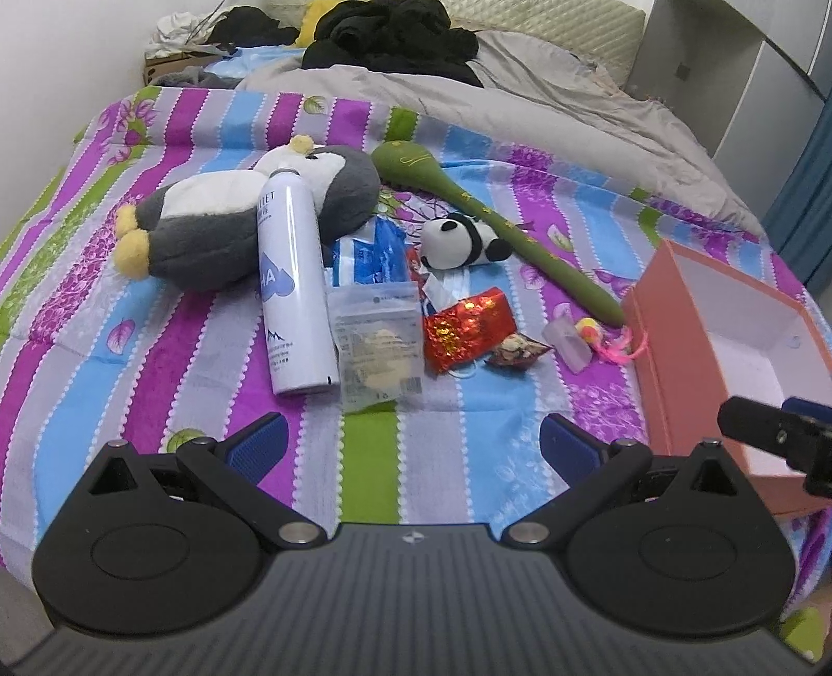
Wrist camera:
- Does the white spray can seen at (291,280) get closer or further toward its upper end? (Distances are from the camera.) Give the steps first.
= Ends: upper (283,167); lower (306,392)
Axis, lower to upper (right, down, forward): (-0.20, -0.96, 0.20)
Result: Further.
